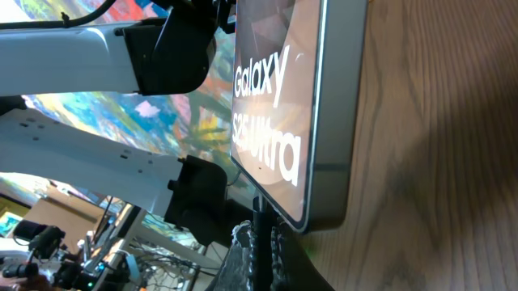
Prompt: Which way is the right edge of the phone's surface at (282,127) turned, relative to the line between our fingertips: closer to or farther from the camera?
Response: Closer.

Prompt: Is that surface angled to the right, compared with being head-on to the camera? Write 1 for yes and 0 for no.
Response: 0

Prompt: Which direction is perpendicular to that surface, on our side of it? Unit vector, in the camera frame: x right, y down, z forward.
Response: (-0.96, -0.04, -0.26)

